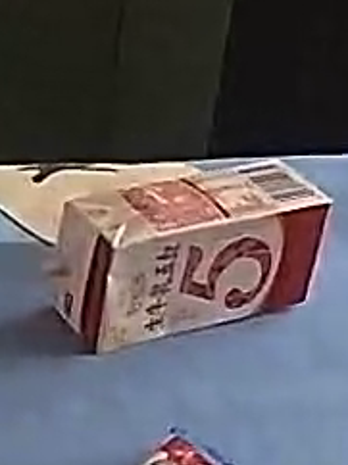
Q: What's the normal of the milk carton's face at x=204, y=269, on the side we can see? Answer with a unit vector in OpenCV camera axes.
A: x=0.56, y=0.49, z=-0.66
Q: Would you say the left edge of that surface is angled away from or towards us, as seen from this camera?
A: Towards.
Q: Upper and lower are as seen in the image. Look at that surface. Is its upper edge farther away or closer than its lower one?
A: Closer.
